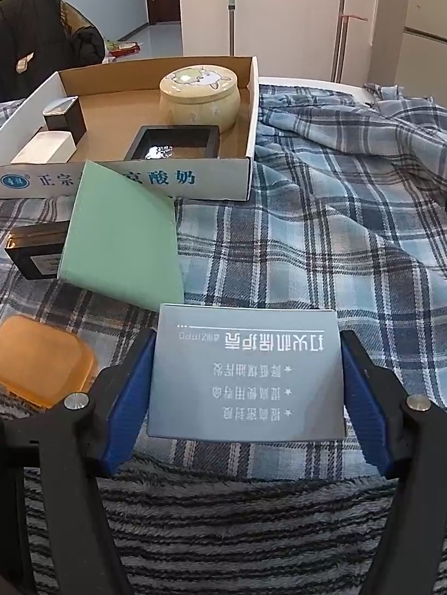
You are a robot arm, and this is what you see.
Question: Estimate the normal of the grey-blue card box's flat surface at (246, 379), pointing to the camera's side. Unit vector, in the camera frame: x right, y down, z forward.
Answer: [-0.06, -0.38, -0.92]

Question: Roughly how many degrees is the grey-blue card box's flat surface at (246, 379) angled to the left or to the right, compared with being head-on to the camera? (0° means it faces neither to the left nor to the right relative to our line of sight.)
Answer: 0°

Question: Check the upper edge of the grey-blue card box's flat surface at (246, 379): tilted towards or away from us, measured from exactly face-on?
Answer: Away

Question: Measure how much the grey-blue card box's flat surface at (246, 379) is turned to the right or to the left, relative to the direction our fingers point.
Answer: 1° left

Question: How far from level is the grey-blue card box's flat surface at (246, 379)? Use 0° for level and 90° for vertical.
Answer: 8°

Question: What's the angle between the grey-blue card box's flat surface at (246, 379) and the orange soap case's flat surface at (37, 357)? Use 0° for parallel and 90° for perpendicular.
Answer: 9°

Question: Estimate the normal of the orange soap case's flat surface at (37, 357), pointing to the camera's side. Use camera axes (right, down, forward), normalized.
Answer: [-0.02, -0.52, -0.85]

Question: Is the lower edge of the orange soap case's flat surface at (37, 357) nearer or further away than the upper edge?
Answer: Nearer

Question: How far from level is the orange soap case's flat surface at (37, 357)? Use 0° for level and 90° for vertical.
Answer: 2°

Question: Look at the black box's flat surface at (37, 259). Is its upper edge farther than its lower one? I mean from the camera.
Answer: No

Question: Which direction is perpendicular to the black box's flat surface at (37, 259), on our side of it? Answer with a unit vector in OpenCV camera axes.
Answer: [0.09, 0.80, -0.59]

